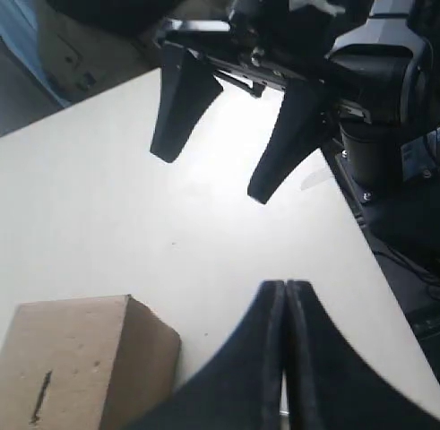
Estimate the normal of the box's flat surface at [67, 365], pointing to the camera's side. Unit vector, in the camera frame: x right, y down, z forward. x=-0.41, y=-0.50, z=-0.76
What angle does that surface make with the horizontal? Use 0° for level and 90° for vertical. 1°.
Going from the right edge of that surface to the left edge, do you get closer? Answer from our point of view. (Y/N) N
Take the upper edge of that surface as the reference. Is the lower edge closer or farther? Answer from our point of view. Closer.
